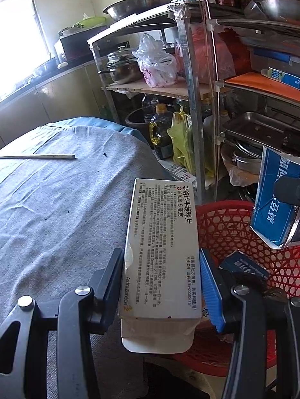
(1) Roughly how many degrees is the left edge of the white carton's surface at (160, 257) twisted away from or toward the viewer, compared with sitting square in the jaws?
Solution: Toward by 2 degrees.
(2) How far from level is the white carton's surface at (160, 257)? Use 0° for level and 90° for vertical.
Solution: 14 degrees.
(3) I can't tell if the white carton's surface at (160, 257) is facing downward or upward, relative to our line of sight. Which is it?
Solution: Up.
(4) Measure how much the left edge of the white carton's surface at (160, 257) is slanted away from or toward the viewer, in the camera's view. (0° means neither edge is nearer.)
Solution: Toward by 3 degrees.
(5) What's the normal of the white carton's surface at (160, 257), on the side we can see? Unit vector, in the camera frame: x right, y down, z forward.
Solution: (0.01, -0.64, -0.77)
